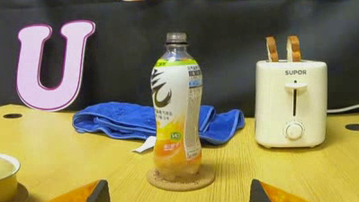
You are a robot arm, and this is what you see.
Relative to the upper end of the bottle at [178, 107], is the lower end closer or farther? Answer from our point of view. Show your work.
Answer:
Ends: lower [180, 181]; upper [176, 32]
Axis, upper to lower (right, down, forward): [0.02, 0.99, 0.15]
Result: farther
